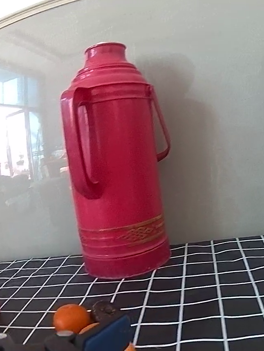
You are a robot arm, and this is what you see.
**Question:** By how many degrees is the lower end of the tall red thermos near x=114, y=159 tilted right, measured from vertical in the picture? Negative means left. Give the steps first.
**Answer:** Ends: lower x=133, y=276; upper x=108, y=42
Result: 6

